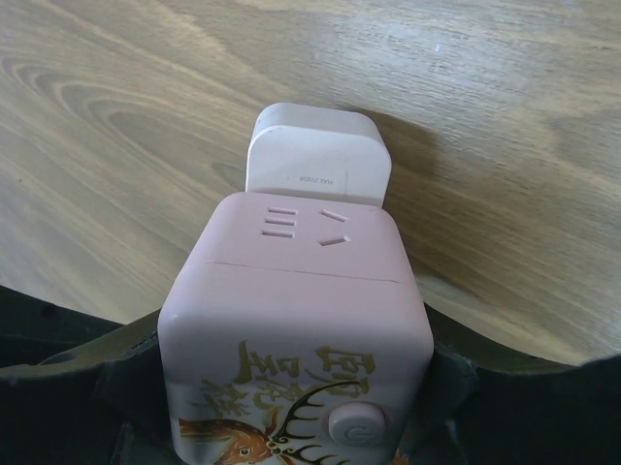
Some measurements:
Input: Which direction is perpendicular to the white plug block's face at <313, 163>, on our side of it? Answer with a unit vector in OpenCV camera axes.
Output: [-0.02, 0.41, -0.91]
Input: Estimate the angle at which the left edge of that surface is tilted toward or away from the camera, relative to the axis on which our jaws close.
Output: away from the camera by 1 degree
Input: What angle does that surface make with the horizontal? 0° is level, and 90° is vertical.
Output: 33 degrees
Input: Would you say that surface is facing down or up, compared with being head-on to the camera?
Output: down
